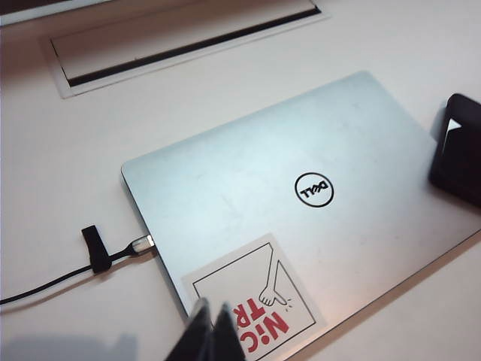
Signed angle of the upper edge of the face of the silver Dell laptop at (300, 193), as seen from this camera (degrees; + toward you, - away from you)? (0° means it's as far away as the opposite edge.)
-28
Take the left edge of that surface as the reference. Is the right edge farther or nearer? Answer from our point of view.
Farther.
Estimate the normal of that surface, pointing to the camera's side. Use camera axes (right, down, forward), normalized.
[0.07, -0.49, -0.87]
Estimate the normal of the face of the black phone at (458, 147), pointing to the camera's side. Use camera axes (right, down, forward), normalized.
[0.19, -0.55, -0.81]
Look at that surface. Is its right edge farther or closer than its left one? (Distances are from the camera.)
Farther.
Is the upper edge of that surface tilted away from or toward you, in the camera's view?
Away.
